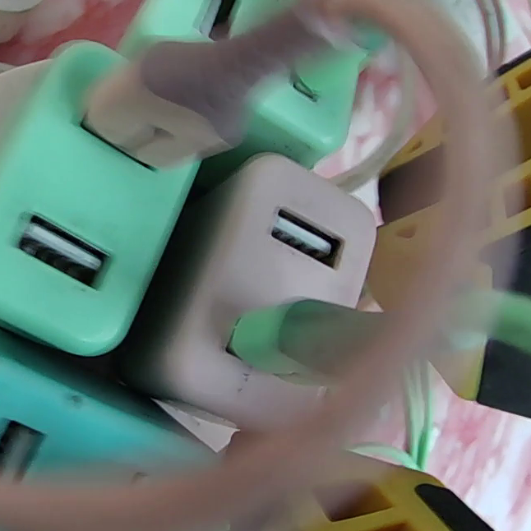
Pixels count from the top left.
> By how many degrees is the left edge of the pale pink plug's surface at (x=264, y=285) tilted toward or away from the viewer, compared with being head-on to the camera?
29 deg toward the viewer
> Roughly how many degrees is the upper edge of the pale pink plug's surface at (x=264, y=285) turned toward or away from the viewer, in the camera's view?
2 deg away from the viewer
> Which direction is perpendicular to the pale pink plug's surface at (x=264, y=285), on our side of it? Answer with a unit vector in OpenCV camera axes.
(0.49, -0.06, -0.87)
